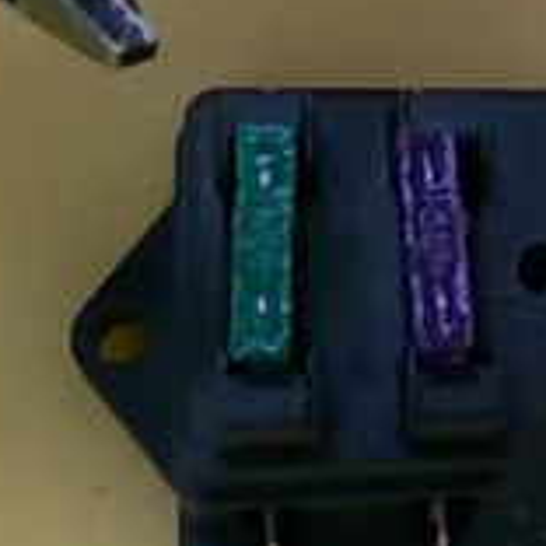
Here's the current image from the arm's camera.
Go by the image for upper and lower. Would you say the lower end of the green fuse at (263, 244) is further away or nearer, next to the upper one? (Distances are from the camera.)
nearer

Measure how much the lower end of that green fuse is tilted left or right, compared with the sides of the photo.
left by 2 degrees

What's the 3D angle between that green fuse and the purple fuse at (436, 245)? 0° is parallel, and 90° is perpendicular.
5 degrees

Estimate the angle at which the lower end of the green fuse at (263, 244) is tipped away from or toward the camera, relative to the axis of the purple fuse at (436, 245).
toward by 2 degrees

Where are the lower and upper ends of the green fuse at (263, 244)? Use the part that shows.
(259, 362) and (267, 127)

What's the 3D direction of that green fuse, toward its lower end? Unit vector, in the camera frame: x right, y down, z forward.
(-0.02, 0.94, -0.33)

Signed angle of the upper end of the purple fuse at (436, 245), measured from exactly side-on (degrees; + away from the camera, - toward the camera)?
18

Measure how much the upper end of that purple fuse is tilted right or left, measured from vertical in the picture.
left by 5 degrees

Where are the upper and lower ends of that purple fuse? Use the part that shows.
(426, 125) and (447, 366)

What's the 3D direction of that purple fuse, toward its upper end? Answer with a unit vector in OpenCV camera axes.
(-0.05, -0.96, 0.29)

